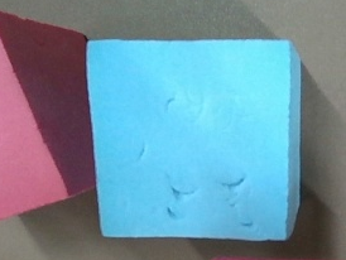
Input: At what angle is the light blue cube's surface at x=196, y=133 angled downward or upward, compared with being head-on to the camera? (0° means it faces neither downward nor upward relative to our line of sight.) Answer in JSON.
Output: {"direction": "down", "degrees": 3}
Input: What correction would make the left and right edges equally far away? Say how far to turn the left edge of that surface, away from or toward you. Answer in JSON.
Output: {"turn": "toward", "degrees": 14}
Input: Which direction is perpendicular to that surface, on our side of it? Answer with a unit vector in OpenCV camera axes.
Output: x=-0.29, y=0.05, z=-0.96
